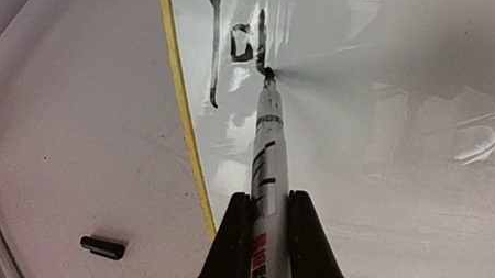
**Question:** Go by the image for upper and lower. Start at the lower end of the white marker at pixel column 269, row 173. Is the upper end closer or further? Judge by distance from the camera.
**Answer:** further

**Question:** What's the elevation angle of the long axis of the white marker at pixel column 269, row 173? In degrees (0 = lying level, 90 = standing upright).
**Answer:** 28 degrees

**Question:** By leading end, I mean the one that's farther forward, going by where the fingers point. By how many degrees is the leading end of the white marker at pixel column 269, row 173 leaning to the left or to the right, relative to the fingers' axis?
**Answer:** 0 degrees

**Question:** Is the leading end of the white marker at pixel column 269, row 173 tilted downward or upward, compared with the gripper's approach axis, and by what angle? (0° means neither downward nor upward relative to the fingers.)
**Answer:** 0 degrees

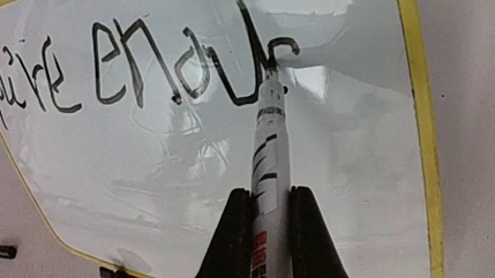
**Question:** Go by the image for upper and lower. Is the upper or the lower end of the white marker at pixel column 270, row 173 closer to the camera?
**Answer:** lower

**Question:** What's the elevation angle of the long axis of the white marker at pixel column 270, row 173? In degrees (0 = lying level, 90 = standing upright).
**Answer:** 26 degrees

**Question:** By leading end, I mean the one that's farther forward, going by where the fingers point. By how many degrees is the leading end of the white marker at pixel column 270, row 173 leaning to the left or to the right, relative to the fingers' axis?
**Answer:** 0 degrees

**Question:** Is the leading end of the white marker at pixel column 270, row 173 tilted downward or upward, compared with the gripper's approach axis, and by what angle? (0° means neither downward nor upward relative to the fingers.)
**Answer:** 7 degrees down

